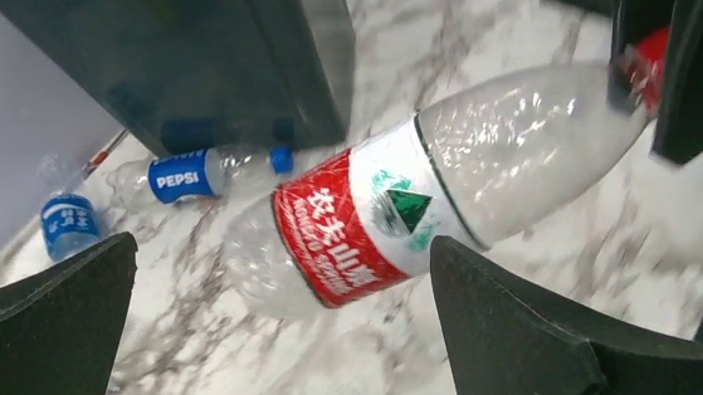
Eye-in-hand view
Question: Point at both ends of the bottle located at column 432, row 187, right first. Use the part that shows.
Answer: column 674, row 68 and column 232, row 285

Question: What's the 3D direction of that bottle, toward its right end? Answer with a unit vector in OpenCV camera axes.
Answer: (0.85, -0.44, -0.29)

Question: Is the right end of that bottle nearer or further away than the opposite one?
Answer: Nearer.

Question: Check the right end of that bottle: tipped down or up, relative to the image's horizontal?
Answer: Up.

